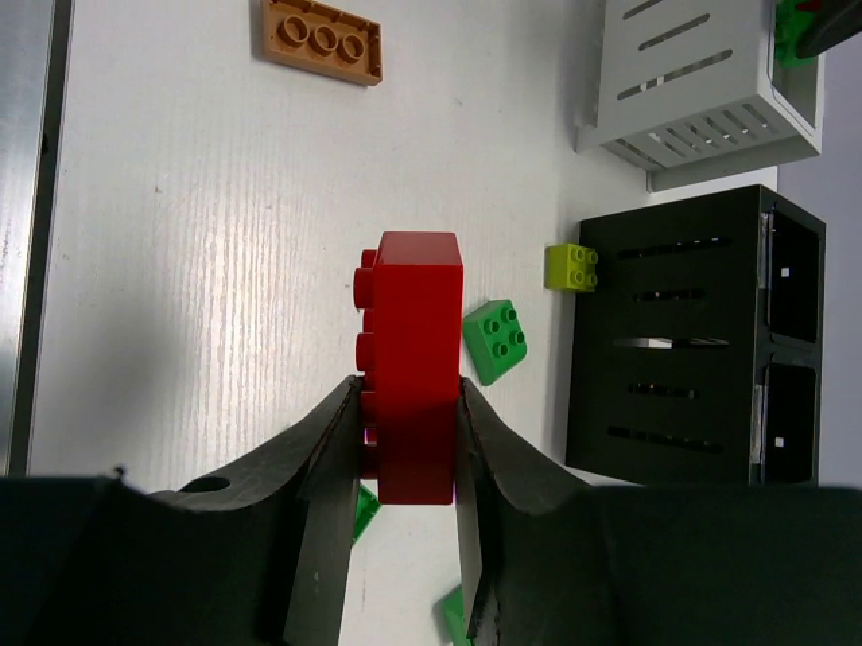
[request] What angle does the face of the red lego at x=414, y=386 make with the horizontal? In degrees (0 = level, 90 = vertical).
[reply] 41 deg.
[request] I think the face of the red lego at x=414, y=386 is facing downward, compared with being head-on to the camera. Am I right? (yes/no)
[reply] Yes.
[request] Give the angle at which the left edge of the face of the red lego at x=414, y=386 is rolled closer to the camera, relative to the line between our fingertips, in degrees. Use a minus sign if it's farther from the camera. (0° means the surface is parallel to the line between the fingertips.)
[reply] 2
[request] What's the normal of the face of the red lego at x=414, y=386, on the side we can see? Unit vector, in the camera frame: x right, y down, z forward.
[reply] [0.02, 0.37, -0.93]
